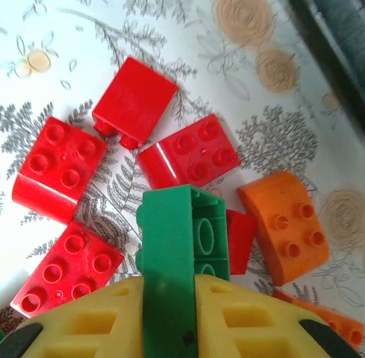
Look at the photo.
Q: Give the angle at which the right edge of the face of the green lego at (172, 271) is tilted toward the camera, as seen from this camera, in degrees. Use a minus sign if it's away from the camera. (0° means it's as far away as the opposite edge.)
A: 22
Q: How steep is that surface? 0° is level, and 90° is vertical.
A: 36 degrees
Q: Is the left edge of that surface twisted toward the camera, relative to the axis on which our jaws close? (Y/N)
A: N
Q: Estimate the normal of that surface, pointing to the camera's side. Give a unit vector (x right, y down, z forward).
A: (-0.34, -0.31, -0.89)
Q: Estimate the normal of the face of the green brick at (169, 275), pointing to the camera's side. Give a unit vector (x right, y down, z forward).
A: (-0.34, -0.31, -0.89)
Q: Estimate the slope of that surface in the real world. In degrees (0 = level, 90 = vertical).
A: 36 degrees
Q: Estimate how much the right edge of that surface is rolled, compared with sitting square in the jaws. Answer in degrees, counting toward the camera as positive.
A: 22
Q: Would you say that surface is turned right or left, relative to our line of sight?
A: Left
